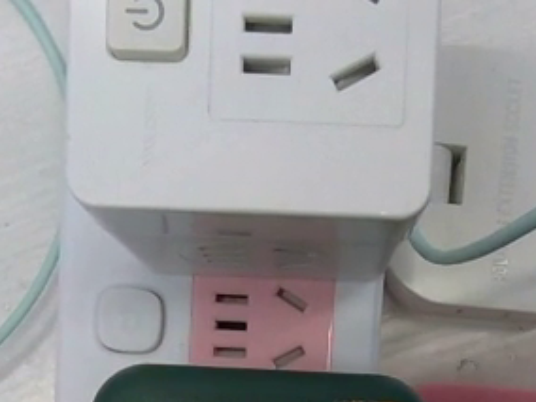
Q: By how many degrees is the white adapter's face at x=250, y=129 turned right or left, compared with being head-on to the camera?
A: 3° left.
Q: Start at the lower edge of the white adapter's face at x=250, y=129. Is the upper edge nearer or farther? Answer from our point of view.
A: Farther.
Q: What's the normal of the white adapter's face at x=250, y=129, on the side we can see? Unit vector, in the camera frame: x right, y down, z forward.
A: x=-0.03, y=-0.20, z=-0.98
